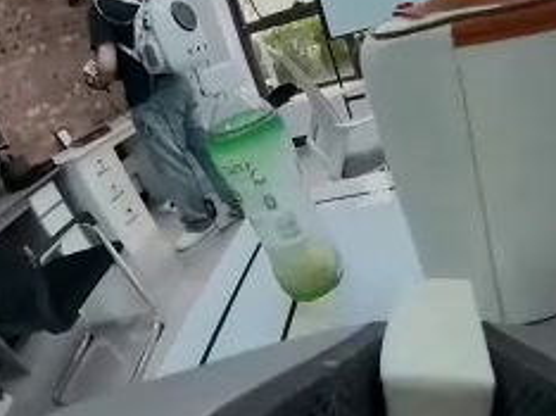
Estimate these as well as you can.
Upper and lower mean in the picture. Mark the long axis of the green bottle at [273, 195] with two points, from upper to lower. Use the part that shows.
[230, 91] and [321, 296]
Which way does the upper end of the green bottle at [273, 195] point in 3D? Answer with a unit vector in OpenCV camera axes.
x=-0.38, y=-0.83, z=-0.40
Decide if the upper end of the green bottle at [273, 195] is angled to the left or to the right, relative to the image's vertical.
left
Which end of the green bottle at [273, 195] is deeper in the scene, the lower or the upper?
lower
